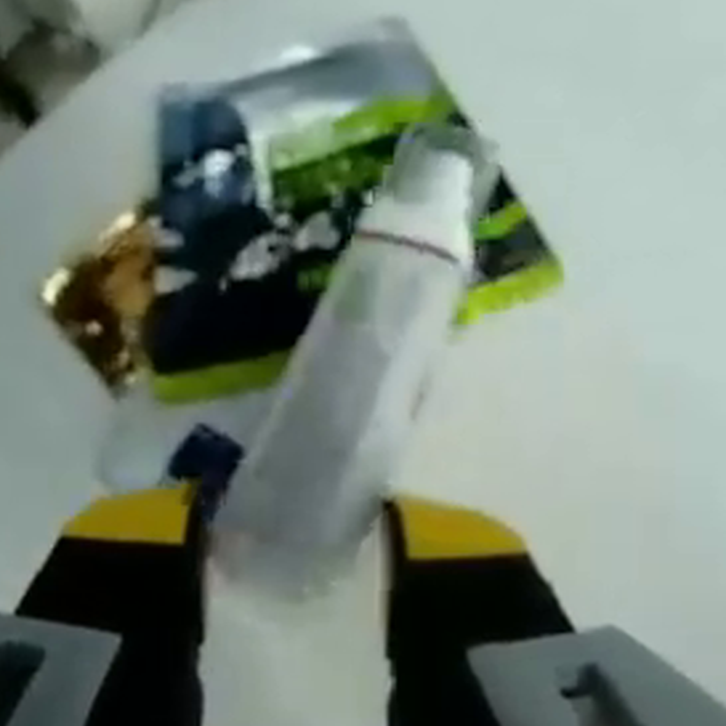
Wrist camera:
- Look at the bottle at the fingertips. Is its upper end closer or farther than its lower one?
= Farther.
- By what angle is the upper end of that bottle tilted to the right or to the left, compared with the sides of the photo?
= 22° to the right.
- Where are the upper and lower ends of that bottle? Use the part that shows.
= (454,126) and (263,589)
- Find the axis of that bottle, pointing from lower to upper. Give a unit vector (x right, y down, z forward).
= x=0.36, y=-0.89, z=0.27
